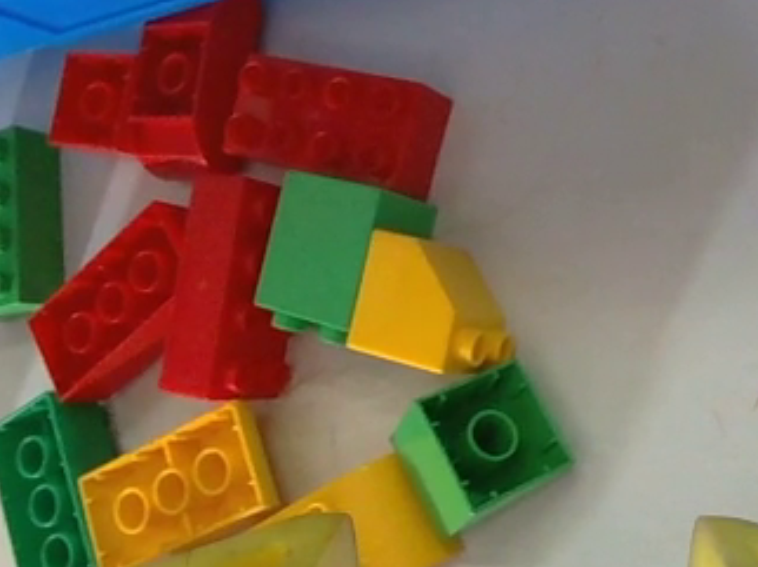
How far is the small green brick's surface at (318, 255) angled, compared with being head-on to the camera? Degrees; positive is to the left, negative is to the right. 35
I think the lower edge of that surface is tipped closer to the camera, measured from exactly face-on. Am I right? Yes.
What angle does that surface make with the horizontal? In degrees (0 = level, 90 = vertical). 1 degree.
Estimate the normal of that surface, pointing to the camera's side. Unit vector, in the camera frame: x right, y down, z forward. x=-0.52, y=-0.10, z=-0.85
